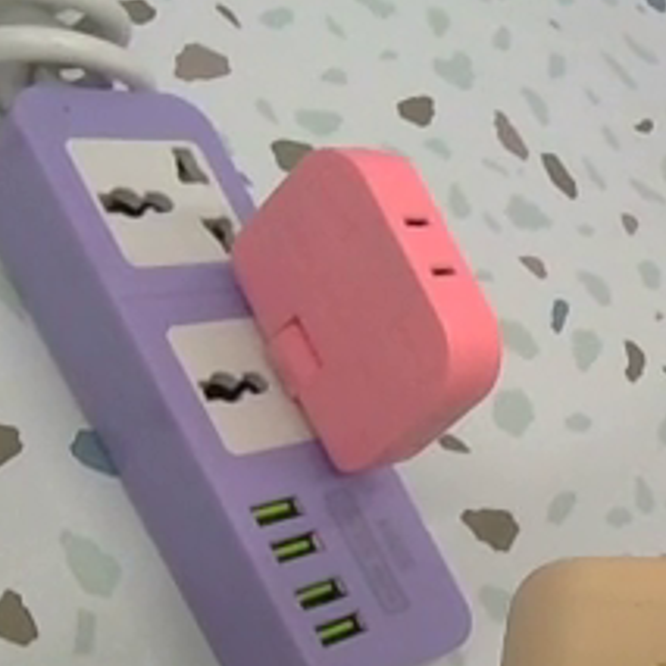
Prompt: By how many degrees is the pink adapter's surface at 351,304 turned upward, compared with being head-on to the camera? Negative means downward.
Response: -7

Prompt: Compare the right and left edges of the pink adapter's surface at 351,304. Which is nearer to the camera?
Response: The right edge.

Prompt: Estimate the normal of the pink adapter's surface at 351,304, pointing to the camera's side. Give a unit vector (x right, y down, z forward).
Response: [-0.77, 0.10, -0.63]

